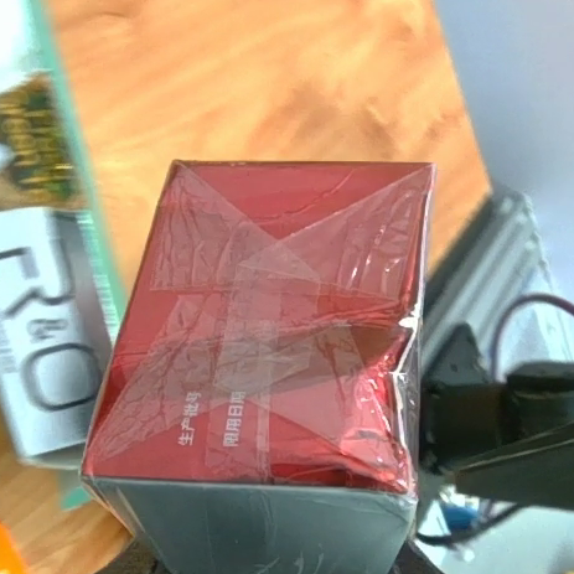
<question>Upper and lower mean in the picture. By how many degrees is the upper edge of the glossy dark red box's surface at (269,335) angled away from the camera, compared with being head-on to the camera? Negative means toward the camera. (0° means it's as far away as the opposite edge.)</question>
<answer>38</answer>
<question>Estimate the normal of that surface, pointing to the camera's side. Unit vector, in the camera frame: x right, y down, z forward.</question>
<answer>[-0.07, -0.66, -0.75]</answer>
